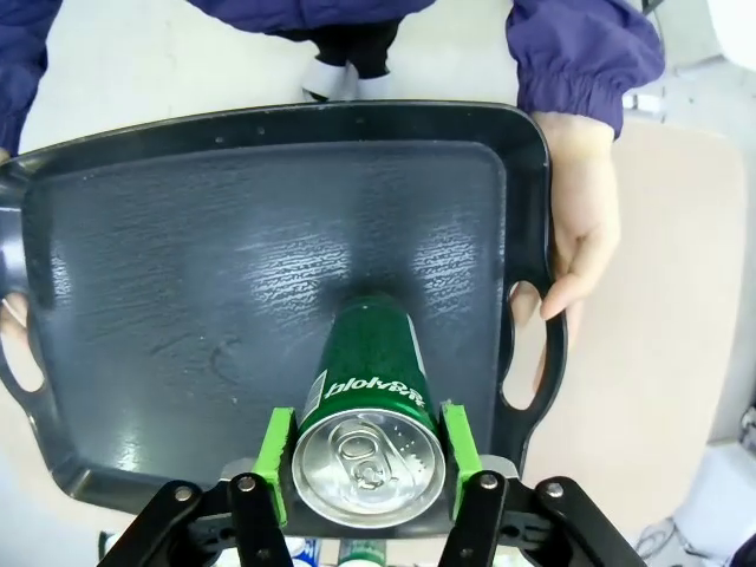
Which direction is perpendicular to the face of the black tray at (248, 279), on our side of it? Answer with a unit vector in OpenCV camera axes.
x=0.00, y=0.19, z=-0.98
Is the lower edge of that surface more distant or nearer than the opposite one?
more distant
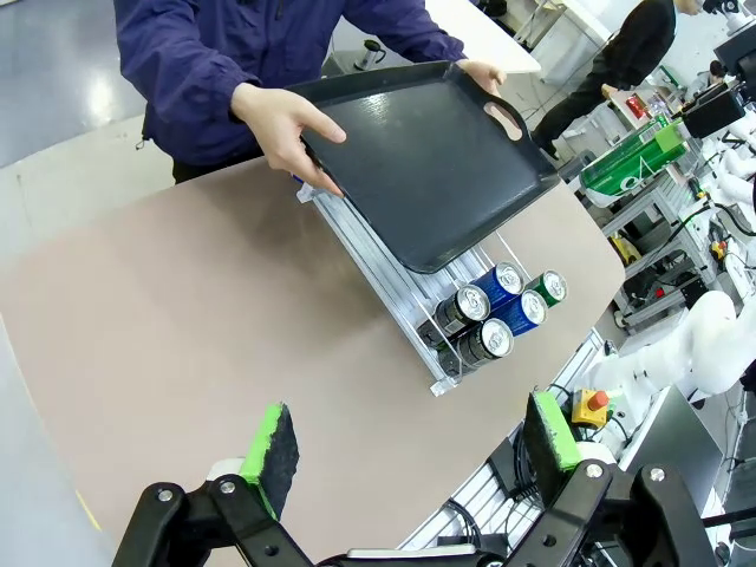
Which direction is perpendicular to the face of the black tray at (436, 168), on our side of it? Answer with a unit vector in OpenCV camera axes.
x=0.38, y=-0.43, z=-0.82
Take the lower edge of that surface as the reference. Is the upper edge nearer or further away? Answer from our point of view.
further away
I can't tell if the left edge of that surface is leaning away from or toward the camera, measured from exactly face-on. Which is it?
toward the camera
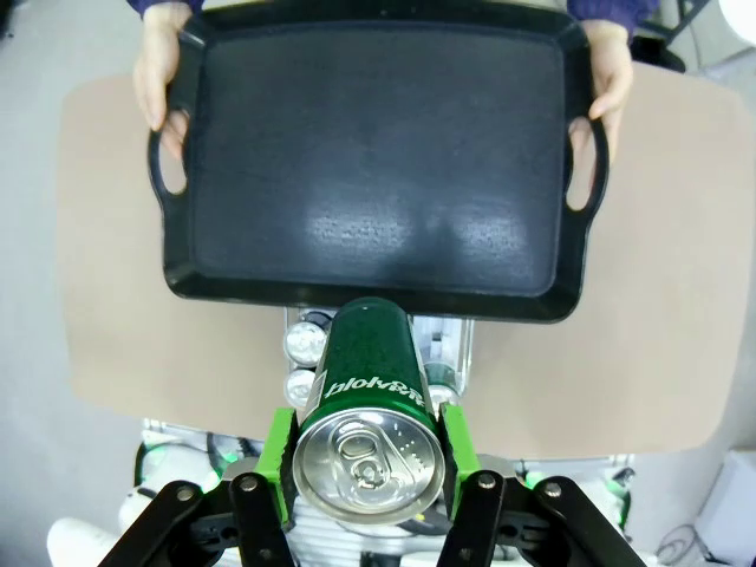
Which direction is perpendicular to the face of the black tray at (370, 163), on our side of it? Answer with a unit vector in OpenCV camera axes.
x=-0.11, y=0.15, z=-0.98
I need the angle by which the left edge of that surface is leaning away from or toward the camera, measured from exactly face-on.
8° away from the camera
